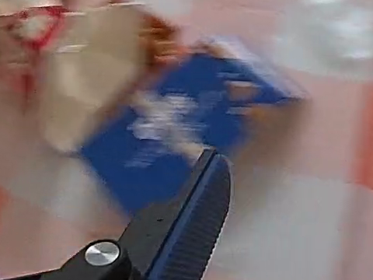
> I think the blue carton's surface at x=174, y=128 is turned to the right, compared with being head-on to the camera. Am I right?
no
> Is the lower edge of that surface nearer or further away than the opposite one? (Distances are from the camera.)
nearer
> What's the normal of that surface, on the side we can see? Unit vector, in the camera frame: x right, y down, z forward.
[-0.20, -0.37, -0.91]
